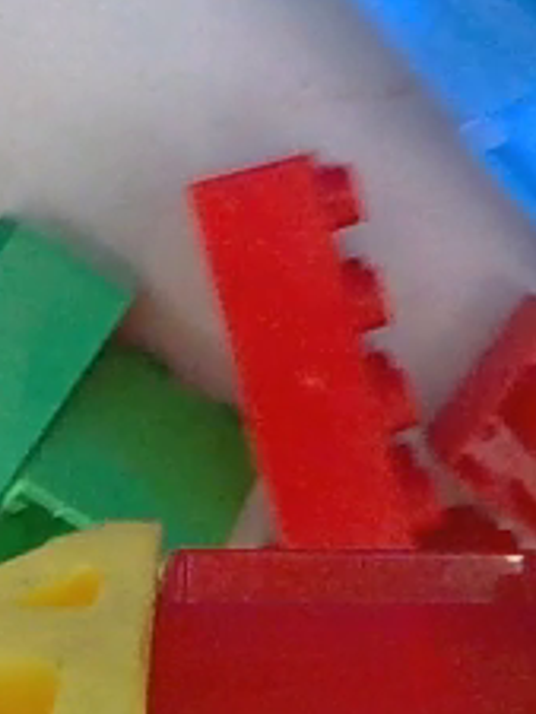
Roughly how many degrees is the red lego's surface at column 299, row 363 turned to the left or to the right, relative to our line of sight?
3 degrees to the right.
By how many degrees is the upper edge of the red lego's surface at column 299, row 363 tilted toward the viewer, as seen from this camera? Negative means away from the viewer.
10
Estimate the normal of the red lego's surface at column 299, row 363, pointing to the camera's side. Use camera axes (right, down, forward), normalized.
x=0.02, y=0.17, z=-0.98
